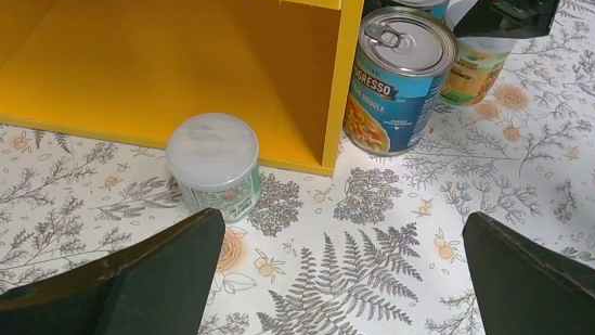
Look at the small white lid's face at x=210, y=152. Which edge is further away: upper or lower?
Upper.
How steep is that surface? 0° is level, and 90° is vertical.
1°.
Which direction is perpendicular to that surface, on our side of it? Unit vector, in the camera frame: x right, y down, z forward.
x=0.04, y=-0.51, z=-0.86
